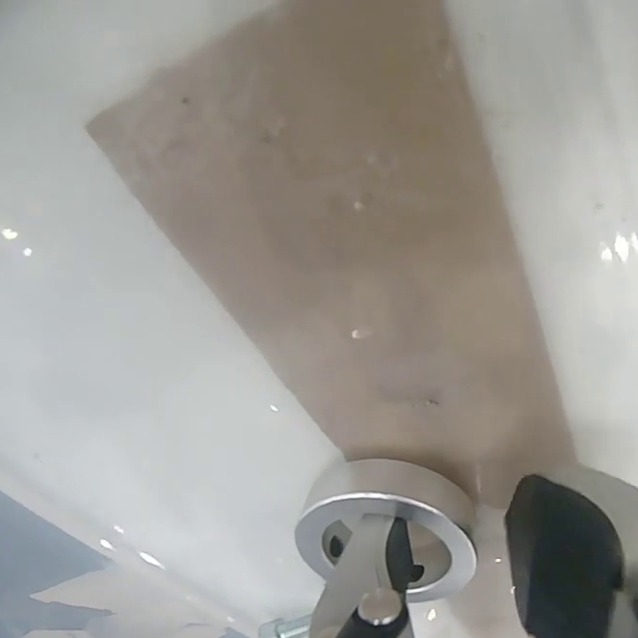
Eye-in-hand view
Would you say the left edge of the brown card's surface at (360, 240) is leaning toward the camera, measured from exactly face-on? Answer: No.
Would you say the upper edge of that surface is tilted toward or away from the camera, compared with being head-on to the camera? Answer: Toward the camera.
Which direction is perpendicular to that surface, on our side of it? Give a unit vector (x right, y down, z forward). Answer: [-0.22, 0.45, -0.87]
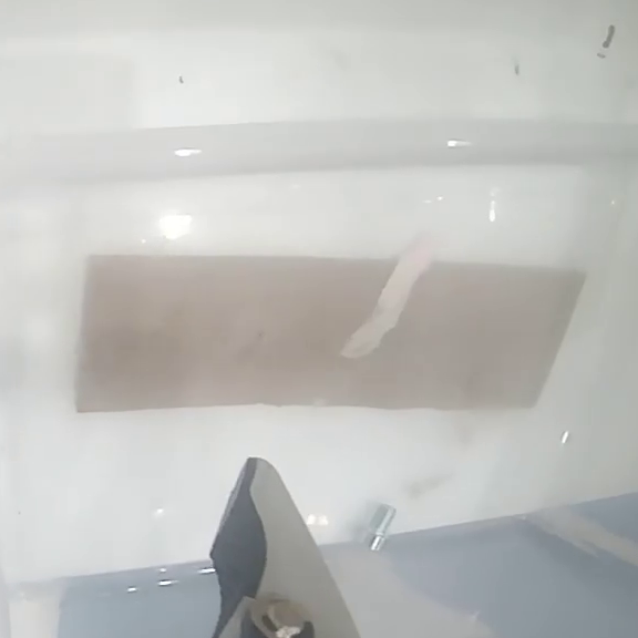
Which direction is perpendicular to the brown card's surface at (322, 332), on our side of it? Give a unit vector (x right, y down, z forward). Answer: [0.57, 0.22, -0.79]
